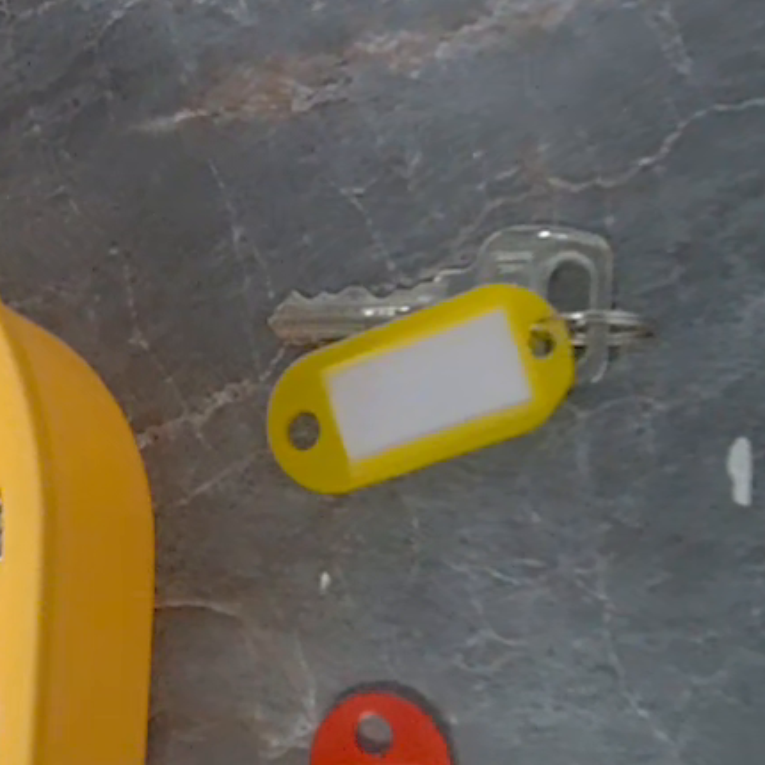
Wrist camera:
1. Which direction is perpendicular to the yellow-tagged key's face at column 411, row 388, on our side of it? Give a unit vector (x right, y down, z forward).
[-0.29, -0.10, -0.95]
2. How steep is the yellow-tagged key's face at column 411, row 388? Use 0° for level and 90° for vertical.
4°
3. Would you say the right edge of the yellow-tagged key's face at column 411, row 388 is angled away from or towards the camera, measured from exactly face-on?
Towards
